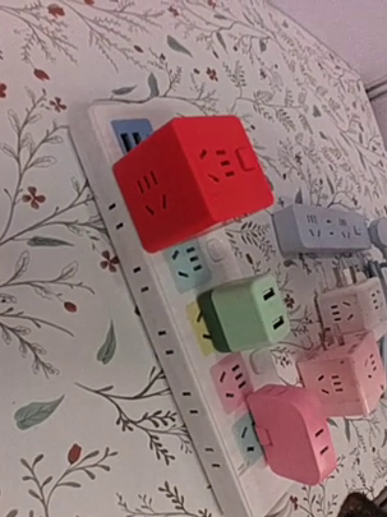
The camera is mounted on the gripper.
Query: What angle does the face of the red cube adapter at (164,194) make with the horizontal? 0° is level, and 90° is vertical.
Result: 88°.
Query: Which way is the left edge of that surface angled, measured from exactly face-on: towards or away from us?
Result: Away.
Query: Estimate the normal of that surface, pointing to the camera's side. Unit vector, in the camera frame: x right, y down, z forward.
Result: (-0.66, 0.27, -0.70)
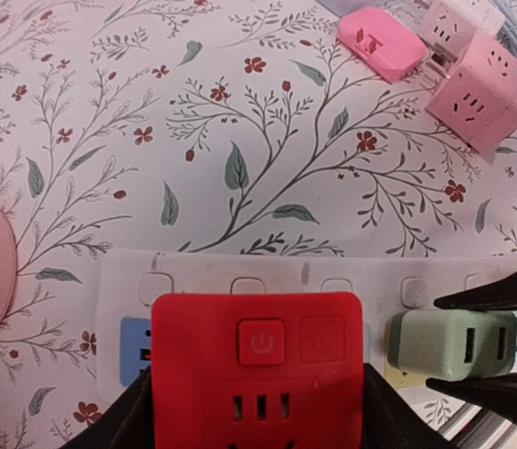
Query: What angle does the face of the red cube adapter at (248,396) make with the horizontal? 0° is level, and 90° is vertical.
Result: 3°.
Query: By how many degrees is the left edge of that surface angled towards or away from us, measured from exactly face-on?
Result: Towards by 4°.
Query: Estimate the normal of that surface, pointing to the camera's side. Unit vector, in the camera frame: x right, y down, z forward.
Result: (0.10, -0.25, -0.96)
